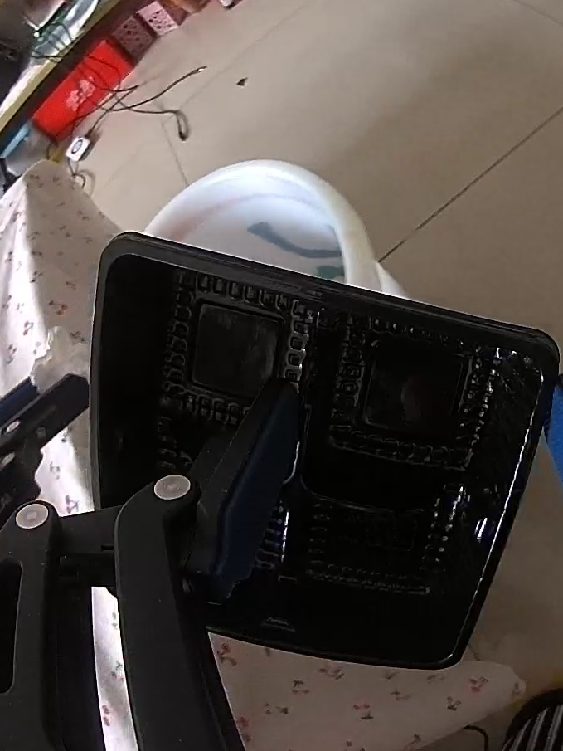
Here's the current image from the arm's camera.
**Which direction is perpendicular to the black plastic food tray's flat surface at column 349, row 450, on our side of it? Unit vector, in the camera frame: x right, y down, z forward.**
(-0.19, 0.23, -0.95)

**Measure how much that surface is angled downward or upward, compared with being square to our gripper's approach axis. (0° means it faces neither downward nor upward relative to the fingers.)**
Up by 15 degrees

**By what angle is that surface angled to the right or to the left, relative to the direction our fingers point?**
Right by 5 degrees

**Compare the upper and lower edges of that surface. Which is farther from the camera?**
Lower

